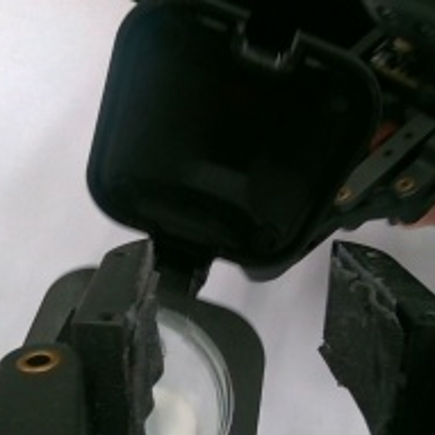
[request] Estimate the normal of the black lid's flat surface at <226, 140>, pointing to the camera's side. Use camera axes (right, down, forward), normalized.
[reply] (-0.07, 0.49, -0.87)
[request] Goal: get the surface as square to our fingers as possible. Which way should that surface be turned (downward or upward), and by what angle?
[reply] Turn it upward by 18 deg.
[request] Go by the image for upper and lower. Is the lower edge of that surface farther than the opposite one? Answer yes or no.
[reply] Yes.
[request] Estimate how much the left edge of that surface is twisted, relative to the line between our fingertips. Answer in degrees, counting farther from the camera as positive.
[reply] 6
